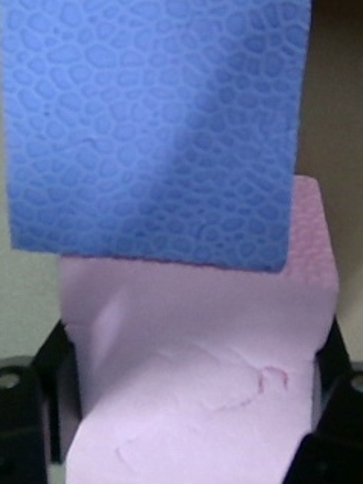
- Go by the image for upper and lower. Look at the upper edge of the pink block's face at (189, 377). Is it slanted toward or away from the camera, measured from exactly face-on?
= Toward
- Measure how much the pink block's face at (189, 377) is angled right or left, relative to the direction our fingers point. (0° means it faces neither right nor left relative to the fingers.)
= 1° left
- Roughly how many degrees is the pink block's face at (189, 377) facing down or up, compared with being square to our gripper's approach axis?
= 13° down
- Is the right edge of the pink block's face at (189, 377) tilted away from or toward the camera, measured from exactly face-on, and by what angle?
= 6° toward
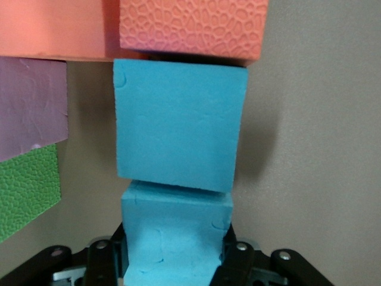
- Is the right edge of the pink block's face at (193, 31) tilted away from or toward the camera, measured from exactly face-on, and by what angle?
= 9° toward
